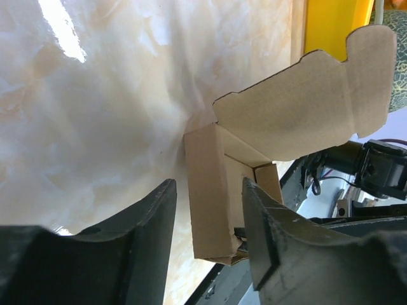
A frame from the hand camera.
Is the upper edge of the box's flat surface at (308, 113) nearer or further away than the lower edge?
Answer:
nearer
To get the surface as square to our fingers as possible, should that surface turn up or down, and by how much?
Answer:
turn it 12 deg up
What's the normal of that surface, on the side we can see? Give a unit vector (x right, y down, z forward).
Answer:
(-0.04, 0.88, -0.48)
